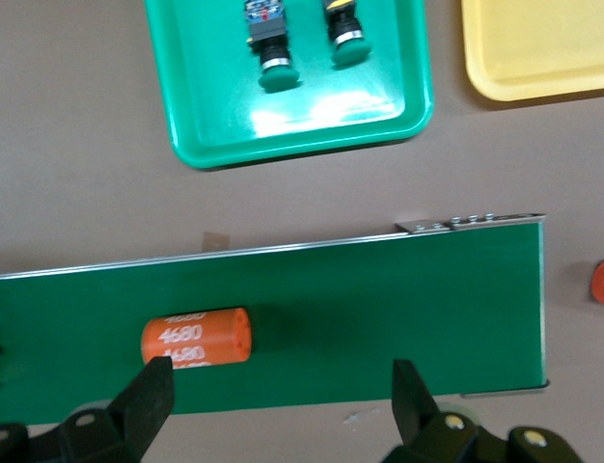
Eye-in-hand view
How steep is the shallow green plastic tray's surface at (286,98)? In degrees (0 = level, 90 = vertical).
1 deg

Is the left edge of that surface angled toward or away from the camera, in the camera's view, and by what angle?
7 deg away from the camera

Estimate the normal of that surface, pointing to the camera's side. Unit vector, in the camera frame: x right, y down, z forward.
(-0.08, 0.14, -0.99)

